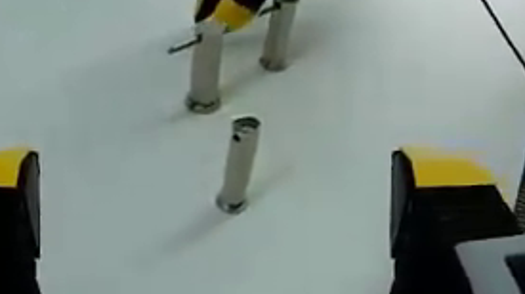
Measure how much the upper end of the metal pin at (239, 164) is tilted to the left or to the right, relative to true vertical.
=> 0°.
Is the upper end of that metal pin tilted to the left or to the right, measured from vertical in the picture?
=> To the right.
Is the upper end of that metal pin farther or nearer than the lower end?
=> Nearer.
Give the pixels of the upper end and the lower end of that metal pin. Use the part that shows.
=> (248, 116) and (229, 213)
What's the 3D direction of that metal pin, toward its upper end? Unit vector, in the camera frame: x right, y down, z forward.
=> x=0.16, y=-0.71, z=-0.69
